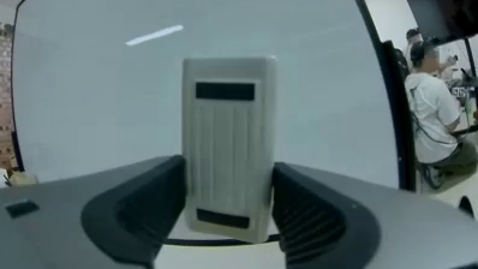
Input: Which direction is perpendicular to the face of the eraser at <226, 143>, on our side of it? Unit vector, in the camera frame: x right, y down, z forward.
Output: (-0.16, 0.31, -0.94)
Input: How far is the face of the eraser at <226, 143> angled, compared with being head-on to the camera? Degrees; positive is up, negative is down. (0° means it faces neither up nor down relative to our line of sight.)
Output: -21
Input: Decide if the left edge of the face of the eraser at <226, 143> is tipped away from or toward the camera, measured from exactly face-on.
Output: Away
